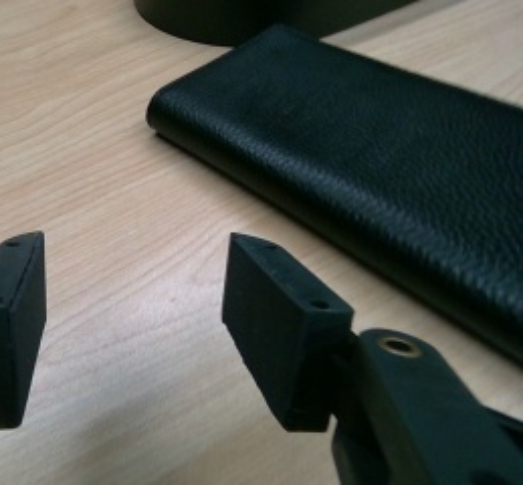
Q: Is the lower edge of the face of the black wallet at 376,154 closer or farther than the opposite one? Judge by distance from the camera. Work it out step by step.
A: Normal (right, down, forward): [0.17, -0.60, -0.78]
Result: closer
